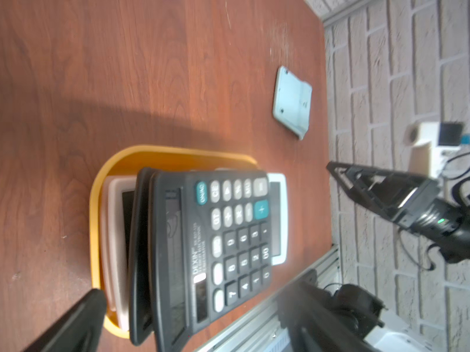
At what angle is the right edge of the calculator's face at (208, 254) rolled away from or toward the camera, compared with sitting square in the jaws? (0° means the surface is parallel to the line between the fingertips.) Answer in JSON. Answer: {"direction": "away", "degrees": 38}
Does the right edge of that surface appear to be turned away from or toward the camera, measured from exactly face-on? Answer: Away.
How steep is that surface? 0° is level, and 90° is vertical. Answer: 1 deg.
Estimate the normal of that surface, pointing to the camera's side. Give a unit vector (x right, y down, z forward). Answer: [0.76, -0.04, -0.65]
